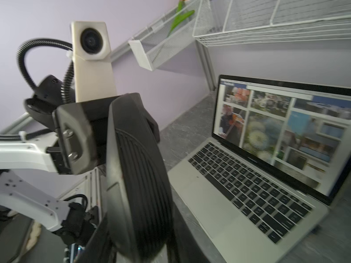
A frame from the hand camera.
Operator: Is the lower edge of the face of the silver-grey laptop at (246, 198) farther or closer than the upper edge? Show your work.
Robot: Normal (right, down, forward): x=-0.33, y=-0.69, z=-0.65
Result: closer
